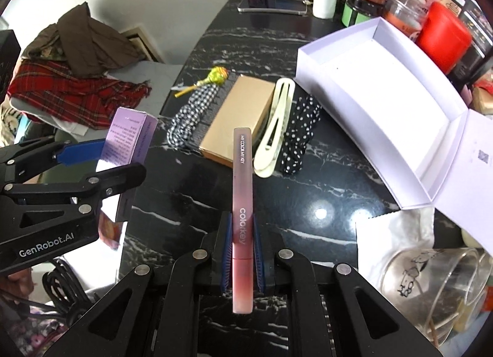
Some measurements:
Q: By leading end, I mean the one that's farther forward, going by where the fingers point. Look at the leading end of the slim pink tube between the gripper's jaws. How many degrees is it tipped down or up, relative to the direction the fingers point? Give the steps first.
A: Ends: upper (242, 128); lower (243, 313)
Axis, lower to upper (right, down, forward): x=-0.01, y=-0.97, z=0.23
Fingers: x=-0.02, y=-0.32, z=0.95
Result: Up by 58°
